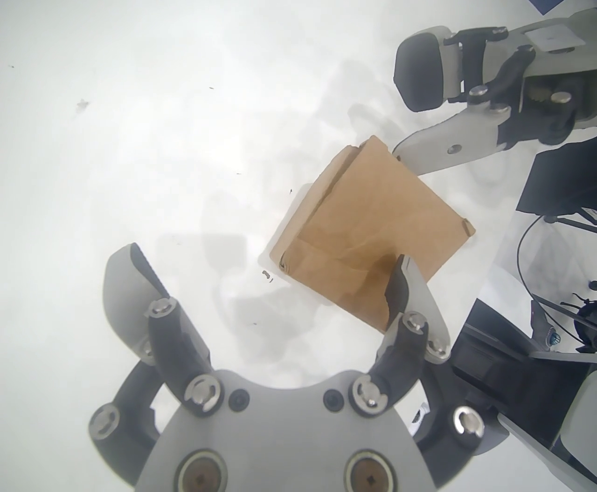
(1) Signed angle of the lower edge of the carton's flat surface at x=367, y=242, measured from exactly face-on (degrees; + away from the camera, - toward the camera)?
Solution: 14
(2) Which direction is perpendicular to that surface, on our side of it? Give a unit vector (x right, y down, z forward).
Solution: [-0.11, 0.25, -0.96]
